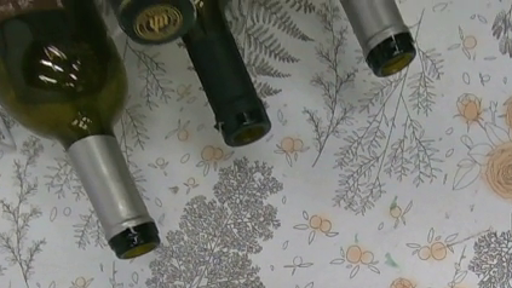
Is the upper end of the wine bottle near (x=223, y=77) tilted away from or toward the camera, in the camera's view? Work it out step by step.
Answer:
Ends: upper (x=194, y=1); lower (x=249, y=144)
Axis, lower to upper (right, down, forward): x=-0.33, y=-0.88, z=0.35
Result: away
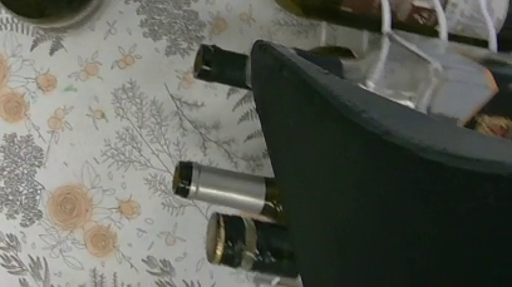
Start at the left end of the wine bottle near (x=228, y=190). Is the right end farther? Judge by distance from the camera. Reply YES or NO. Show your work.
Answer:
Ends: right (x=286, y=203); left (x=173, y=177)
Axis, left to right (right, down, forward): x=0.93, y=0.18, z=0.32
Result: YES
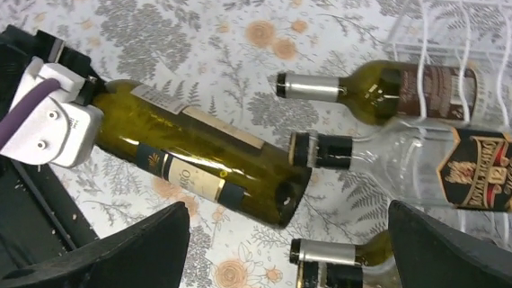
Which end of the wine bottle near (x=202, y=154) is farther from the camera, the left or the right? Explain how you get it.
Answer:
Ends: left (x=90, y=102); right (x=299, y=200)
Axis, right to left (right, down, forward): x=-0.90, y=-0.41, z=0.16
Result: left
